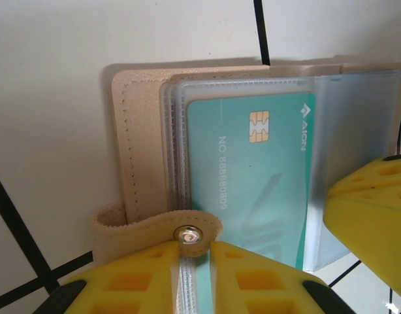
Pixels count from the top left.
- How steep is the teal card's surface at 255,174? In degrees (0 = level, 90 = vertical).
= 3 degrees.
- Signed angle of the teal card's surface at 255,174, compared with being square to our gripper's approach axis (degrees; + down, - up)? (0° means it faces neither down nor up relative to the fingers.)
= -12
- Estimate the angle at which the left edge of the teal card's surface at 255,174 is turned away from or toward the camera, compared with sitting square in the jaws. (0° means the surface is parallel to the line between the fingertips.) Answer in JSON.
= {"direction": "toward", "degrees": 24}
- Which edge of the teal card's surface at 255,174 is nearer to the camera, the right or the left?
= Left.
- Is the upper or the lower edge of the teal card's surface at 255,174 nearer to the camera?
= Upper.
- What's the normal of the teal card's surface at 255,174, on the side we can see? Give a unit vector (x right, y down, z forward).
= x=0.44, y=0.21, z=-0.87
